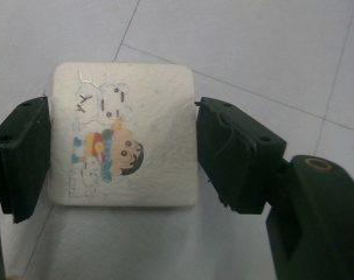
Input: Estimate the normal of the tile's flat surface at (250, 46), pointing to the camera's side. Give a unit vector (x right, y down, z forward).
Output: [0.25, -0.14, -0.96]
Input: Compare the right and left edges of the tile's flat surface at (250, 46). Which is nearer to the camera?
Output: Left.
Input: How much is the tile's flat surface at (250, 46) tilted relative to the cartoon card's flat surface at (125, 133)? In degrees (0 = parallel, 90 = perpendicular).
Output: 3 deg.
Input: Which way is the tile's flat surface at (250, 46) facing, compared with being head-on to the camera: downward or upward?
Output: Up.
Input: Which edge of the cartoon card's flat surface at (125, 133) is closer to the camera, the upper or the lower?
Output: Lower.
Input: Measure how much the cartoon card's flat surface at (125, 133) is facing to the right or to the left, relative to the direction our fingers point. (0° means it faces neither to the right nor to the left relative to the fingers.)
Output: Right by 2 deg.
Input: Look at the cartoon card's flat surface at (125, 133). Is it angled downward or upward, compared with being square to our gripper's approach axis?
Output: Up.
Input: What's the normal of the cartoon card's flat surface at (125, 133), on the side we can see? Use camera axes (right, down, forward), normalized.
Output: [0.29, -0.17, -0.94]
